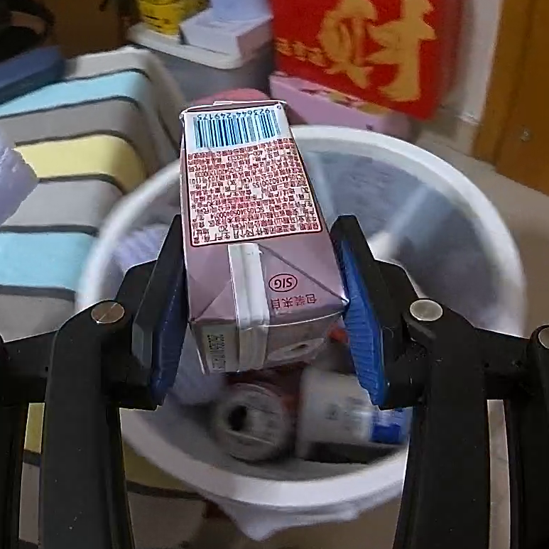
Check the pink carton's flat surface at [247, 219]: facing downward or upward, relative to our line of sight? Up
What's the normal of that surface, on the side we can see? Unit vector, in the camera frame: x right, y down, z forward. [-0.04, -0.39, -0.92]
